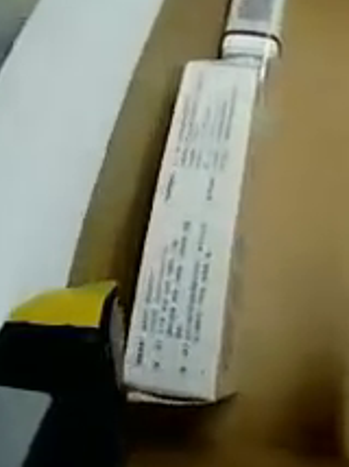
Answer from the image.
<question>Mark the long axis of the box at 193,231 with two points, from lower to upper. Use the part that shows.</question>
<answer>172,401 and 221,60</answer>
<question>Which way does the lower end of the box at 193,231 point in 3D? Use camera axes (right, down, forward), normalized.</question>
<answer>x=-0.16, y=0.95, z=-0.26</answer>
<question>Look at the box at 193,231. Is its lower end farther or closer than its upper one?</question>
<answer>Closer</answer>
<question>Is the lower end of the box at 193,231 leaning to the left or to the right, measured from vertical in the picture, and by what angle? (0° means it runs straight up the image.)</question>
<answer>8° to the left</answer>
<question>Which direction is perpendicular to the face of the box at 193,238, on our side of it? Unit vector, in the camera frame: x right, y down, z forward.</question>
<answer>x=-0.20, y=-0.29, z=-0.93</answer>
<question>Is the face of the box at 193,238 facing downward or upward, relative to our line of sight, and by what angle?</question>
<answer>17° upward</answer>
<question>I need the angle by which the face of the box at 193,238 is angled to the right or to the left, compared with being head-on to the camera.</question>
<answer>10° to the left</answer>
